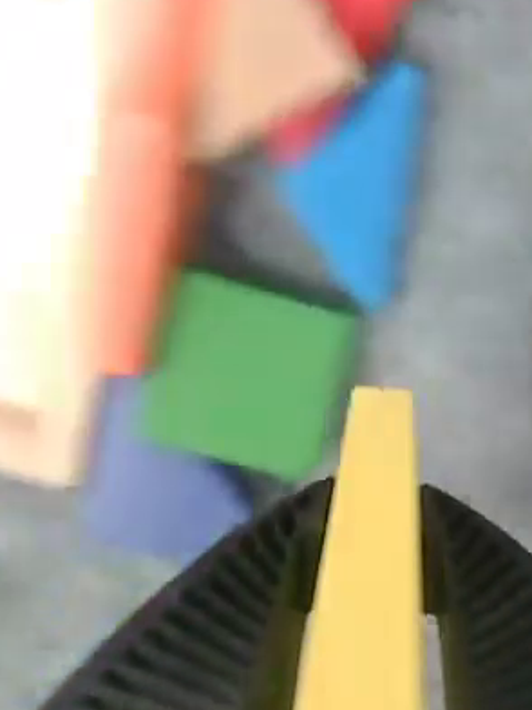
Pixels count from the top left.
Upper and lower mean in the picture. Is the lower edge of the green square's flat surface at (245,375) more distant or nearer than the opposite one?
more distant
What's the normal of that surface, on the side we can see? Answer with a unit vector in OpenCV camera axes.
[-0.11, 0.29, -0.95]
